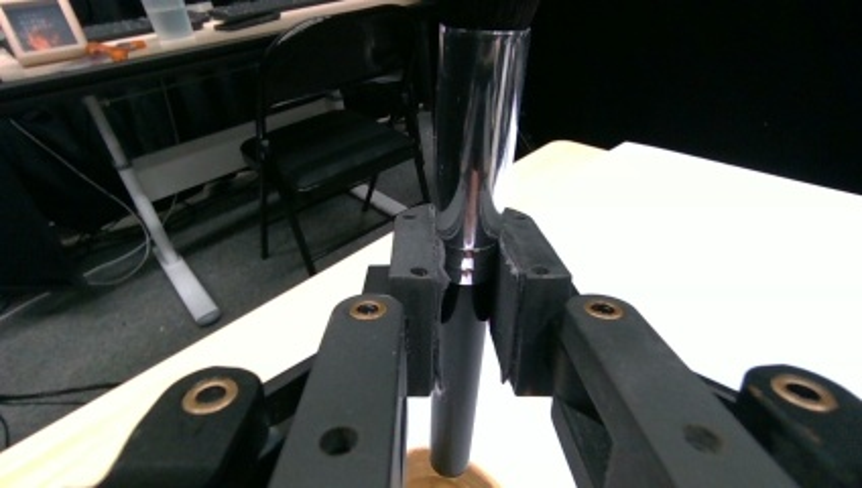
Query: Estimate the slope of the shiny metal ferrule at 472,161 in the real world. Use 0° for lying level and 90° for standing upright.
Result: 83 deg
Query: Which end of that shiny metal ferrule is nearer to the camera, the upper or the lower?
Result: upper
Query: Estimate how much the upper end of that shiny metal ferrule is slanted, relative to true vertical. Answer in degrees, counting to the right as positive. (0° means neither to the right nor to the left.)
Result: 6
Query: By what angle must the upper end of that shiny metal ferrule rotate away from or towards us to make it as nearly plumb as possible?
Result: turn it 4 deg towards us
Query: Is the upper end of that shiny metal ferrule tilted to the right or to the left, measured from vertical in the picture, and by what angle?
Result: 6 deg right
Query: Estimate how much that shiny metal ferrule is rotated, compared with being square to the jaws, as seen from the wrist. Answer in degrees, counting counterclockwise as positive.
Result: -3
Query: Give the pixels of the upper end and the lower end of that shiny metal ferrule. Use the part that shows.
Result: 485,26 and 460,284
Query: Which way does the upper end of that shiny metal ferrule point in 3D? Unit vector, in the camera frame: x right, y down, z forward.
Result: [0.04, -0.85, -0.53]
